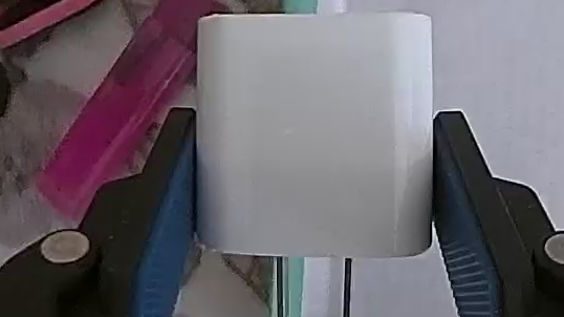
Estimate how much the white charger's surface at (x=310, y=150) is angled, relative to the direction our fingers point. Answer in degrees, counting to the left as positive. 3
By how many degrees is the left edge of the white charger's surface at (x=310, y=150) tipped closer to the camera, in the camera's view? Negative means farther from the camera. -3
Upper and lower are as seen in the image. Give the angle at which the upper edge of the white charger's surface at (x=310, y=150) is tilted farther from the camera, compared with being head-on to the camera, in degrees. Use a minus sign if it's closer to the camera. -6
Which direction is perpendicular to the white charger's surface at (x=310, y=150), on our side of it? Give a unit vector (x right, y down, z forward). [-0.09, 0.12, -0.99]
